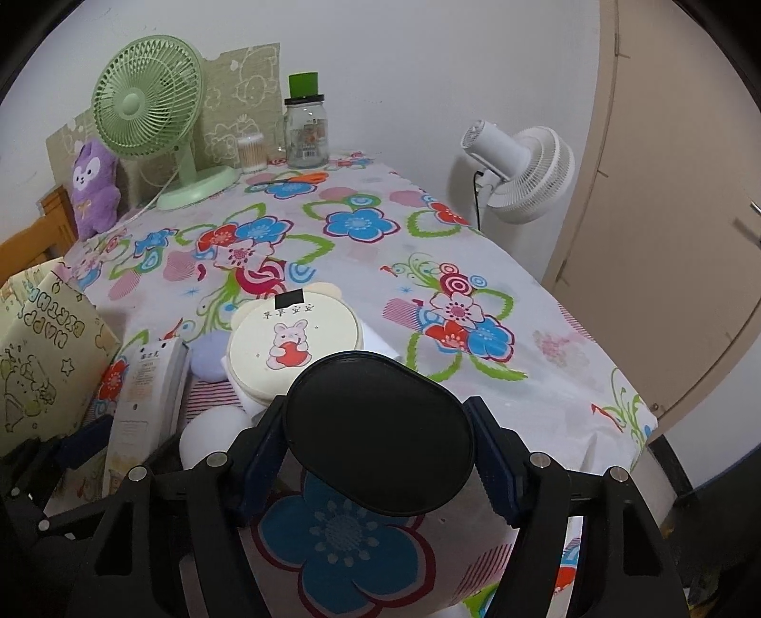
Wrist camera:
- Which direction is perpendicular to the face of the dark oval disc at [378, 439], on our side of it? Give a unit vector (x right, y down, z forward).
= (0.05, -0.55, -0.83)
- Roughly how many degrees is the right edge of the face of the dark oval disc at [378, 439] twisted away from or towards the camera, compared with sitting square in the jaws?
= away from the camera by 2 degrees
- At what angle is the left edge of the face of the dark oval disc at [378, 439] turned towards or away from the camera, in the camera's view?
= towards the camera by 2 degrees
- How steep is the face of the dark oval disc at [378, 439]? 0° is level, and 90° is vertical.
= 13 degrees
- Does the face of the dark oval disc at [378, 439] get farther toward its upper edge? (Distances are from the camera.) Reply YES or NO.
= YES
